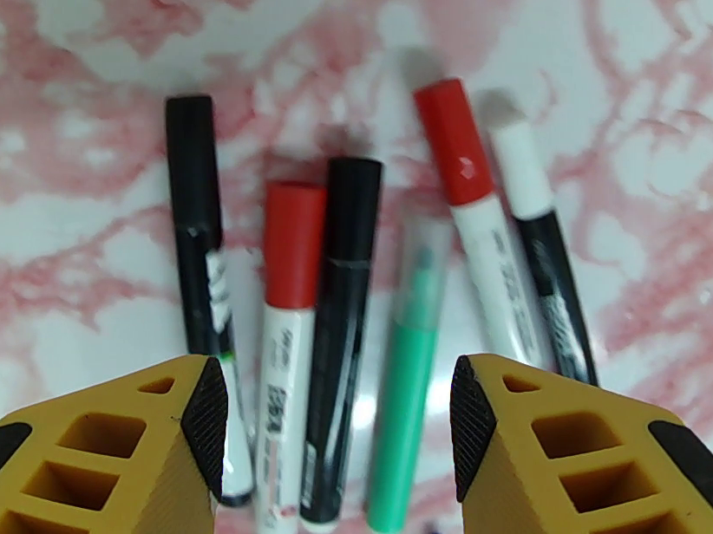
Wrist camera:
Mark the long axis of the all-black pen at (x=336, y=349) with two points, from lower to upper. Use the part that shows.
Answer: (x=313, y=532) and (x=358, y=157)
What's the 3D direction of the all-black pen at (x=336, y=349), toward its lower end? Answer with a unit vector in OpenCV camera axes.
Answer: [-0.11, 0.96, 0.25]
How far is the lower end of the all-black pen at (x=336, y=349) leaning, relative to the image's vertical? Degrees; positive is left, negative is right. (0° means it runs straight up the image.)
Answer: 7
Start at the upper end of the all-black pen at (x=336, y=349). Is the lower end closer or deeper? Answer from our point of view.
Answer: deeper
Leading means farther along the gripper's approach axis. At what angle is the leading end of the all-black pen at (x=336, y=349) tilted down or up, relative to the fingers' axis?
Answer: 61 deg up
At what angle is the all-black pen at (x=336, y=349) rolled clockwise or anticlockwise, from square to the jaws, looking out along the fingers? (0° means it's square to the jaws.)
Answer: 7 deg clockwise
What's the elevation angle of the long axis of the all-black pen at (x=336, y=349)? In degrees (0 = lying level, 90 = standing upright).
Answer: 1 deg
